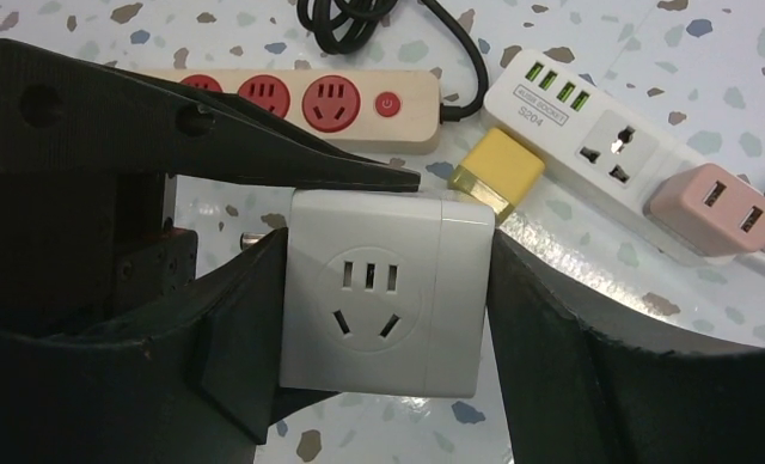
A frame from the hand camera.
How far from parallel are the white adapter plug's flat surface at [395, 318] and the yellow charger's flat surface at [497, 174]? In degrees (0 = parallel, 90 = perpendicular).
14°.
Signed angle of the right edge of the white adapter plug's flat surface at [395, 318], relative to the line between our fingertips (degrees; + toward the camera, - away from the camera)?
-1
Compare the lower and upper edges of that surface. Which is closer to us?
The upper edge.
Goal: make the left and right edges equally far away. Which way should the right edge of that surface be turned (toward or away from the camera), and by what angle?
Turn it 1° toward the camera.
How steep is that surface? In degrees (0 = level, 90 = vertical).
13°.
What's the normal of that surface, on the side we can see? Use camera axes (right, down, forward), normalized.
(0.00, 0.08, -1.00)
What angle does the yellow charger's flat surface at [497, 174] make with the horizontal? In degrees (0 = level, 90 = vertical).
2°.
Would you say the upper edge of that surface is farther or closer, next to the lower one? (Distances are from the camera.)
Farther.
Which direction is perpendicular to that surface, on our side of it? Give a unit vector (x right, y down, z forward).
(-0.13, -0.12, -0.98)
